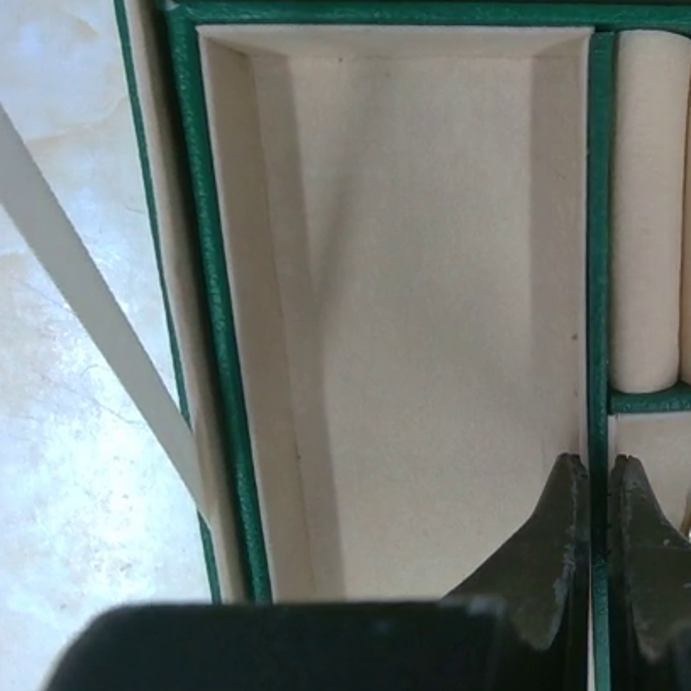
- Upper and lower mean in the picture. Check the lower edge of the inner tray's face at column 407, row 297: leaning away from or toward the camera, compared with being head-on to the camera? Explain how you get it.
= Normal (right, down, forward): x=-0.17, y=0.21, z=-0.96
Result: Away.
